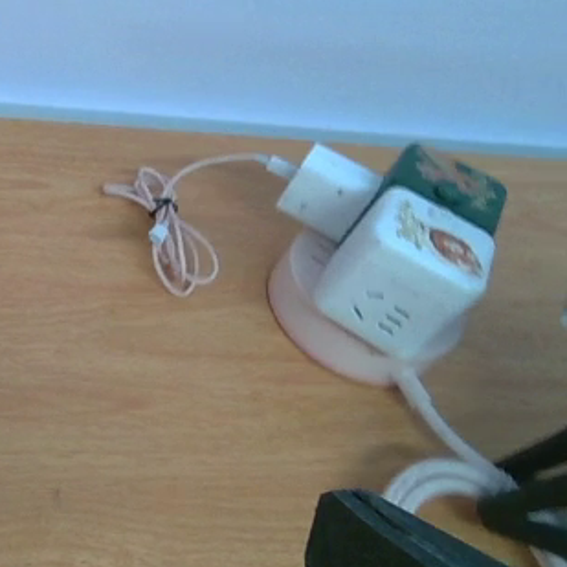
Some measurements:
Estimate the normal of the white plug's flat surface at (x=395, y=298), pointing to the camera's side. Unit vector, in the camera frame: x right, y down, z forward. [-0.24, 0.61, -0.75]
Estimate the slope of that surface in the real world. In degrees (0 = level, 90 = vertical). 89 degrees
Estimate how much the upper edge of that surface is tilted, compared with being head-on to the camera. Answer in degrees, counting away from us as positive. -39
